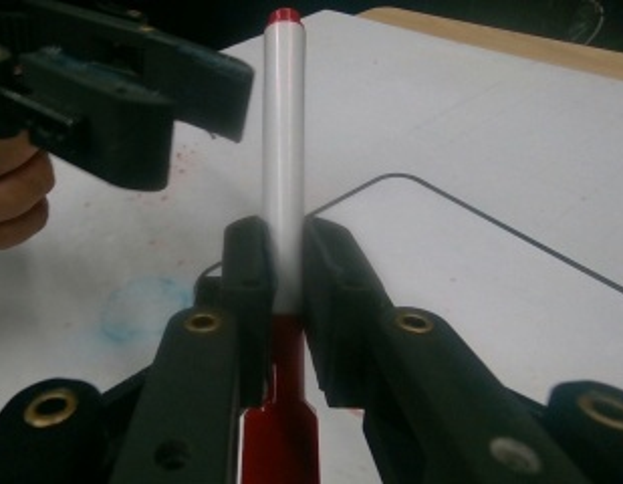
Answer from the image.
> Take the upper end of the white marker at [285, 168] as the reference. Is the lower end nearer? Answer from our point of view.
Yes
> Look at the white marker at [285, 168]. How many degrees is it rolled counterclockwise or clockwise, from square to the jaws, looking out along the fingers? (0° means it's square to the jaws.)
Clockwise by 1 degree
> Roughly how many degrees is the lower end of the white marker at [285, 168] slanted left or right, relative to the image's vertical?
0 degrees
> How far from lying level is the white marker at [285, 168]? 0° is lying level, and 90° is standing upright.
36 degrees
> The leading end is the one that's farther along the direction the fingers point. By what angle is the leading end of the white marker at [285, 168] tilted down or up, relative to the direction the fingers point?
Up by 60 degrees
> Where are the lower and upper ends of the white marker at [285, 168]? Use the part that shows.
[286, 313] and [284, 8]
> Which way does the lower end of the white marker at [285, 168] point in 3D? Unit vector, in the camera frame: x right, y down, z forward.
[0.02, 0.98, -0.20]
